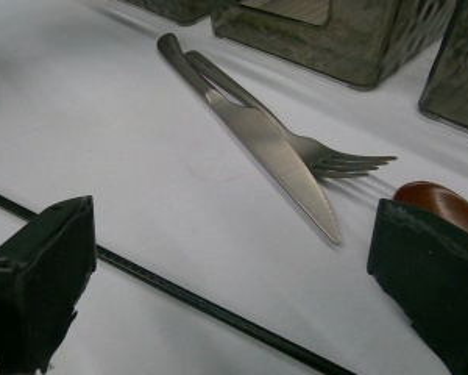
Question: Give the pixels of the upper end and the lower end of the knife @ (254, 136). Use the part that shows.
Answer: (158, 40) and (351, 233)

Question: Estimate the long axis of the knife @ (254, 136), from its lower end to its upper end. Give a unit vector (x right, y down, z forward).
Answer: [-0.49, -0.63, 0.60]

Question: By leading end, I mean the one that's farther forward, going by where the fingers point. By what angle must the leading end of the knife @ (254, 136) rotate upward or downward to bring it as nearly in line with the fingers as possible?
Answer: Turn it downward by 26 degrees

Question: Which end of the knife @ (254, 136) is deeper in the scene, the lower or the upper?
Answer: The upper end

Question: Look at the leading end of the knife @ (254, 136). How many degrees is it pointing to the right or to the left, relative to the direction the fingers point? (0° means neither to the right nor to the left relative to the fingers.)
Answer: To the left by 27 degrees

